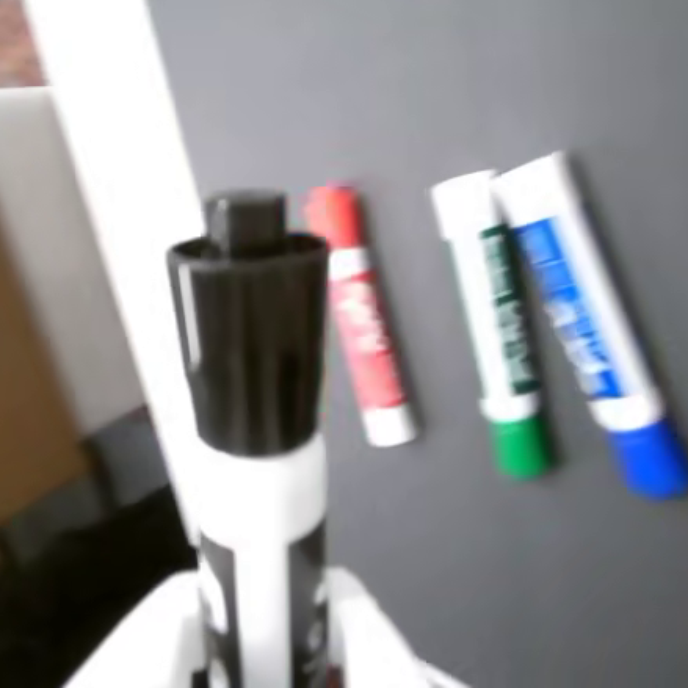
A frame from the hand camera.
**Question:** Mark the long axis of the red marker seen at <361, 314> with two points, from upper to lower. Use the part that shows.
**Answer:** <331, 184> and <391, 446>

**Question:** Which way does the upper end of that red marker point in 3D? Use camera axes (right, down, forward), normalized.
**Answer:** (-0.22, -0.92, -0.32)

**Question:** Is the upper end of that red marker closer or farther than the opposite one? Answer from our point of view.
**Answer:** closer

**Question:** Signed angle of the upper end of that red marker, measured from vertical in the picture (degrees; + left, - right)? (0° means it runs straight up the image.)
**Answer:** 13

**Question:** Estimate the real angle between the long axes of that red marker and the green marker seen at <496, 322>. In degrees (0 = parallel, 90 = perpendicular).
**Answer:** 2 degrees

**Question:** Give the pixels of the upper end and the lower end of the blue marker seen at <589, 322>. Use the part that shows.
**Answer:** <521, 165> and <665, 498>

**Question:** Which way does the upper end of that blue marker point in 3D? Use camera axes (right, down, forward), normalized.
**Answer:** (-0.42, -0.89, -0.16)

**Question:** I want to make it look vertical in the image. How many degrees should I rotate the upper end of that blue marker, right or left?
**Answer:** turn it 23 degrees right

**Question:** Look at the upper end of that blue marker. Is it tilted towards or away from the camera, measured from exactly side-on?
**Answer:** towards

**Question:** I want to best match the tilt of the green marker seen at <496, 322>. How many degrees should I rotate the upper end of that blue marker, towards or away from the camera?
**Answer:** turn it 4 degrees towards the camera

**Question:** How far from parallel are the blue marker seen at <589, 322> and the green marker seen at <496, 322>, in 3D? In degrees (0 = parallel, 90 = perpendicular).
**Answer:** 12 degrees

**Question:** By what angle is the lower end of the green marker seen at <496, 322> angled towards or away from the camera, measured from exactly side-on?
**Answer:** 20 degrees away

